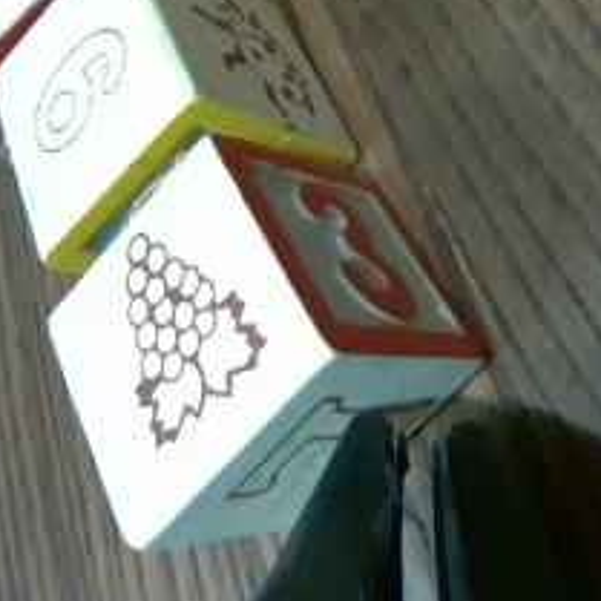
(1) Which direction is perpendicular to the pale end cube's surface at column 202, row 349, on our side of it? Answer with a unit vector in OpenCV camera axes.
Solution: x=-0.64, y=-0.11, z=-0.76
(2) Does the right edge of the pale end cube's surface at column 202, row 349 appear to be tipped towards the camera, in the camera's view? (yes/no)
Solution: yes
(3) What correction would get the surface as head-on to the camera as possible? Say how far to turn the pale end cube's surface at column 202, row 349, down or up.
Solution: turn it down by 6°
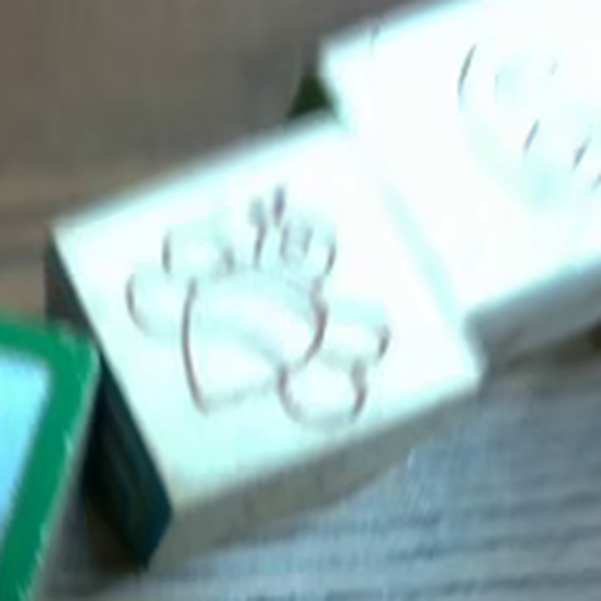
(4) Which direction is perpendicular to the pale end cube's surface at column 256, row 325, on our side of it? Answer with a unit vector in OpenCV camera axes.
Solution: x=0.22, y=-0.42, z=-0.88
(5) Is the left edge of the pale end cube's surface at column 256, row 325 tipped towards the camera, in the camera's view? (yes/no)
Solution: yes
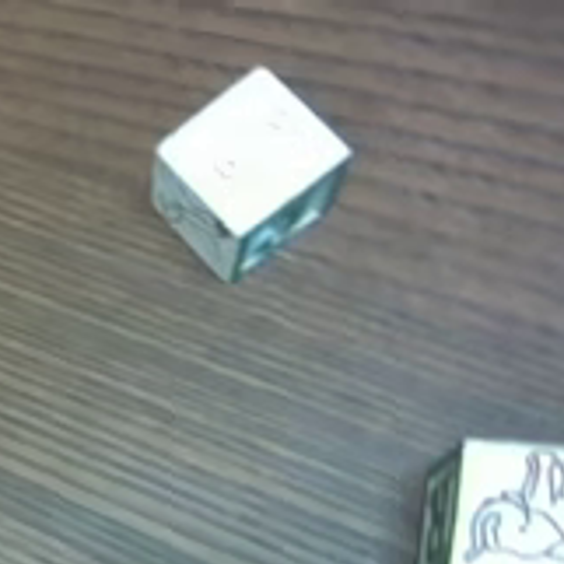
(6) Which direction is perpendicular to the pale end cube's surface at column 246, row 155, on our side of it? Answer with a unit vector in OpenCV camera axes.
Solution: x=0.08, y=-0.34, z=-0.94
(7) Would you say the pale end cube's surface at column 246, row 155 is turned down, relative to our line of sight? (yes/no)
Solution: no
